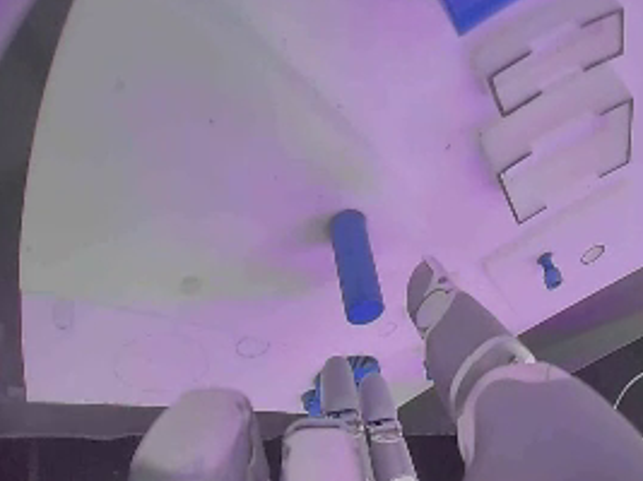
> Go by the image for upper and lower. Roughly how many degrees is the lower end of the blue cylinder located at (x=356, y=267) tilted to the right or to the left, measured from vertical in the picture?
12° to the right.
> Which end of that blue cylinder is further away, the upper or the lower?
The upper end.
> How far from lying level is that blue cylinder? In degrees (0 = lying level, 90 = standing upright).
88°.
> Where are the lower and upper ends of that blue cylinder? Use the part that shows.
(x=369, y=322) and (x=344, y=210)
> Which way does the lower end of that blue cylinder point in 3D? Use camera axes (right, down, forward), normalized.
[0.16, 0.72, -0.67]
